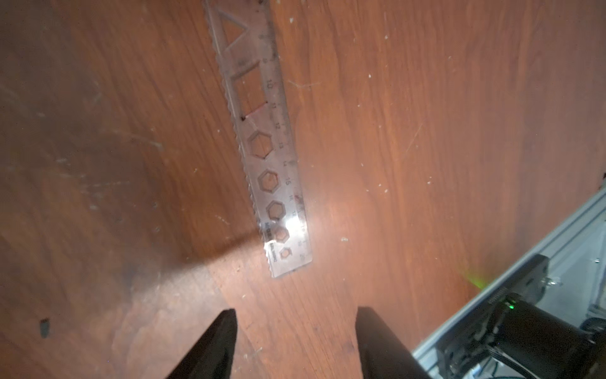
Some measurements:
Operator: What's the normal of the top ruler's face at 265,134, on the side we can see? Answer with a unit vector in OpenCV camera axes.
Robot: (0.39, 0.22, -0.89)
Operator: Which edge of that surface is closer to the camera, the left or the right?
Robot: left
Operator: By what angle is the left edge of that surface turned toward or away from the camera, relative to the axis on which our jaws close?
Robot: toward by 22 deg
